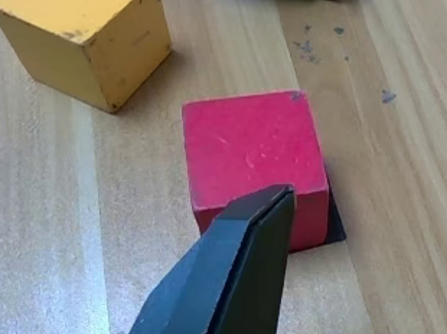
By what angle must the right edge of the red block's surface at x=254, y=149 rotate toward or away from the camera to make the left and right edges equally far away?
turn it away from the camera by 6 degrees
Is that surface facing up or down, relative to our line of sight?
up
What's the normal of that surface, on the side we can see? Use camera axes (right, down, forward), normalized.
(-0.13, -0.54, -0.83)
